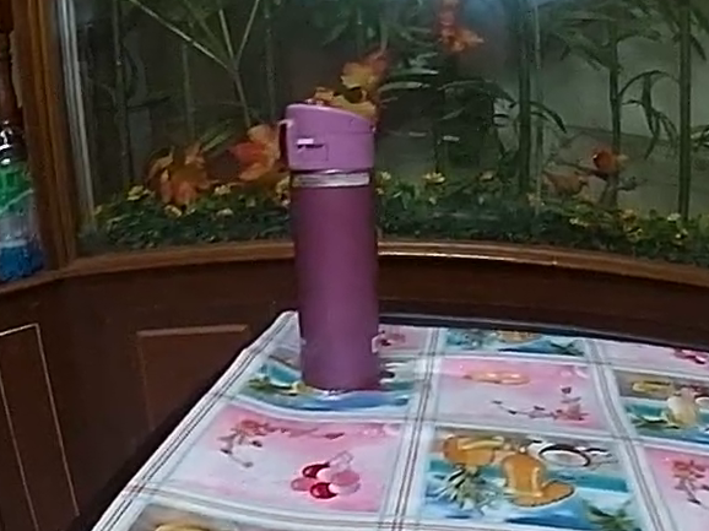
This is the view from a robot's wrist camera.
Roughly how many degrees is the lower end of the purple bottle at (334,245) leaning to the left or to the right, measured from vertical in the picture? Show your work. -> Ends: lower (342,390); upper (325,102)
Result: 4° to the right
